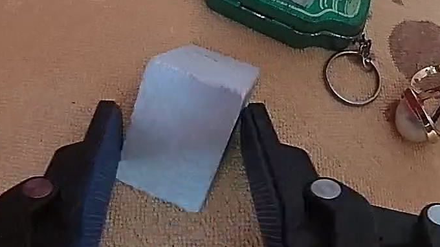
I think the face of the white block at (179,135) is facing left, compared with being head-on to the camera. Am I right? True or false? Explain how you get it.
Normal (right, down, forward): x=-0.13, y=0.25, z=-0.96
Result: true

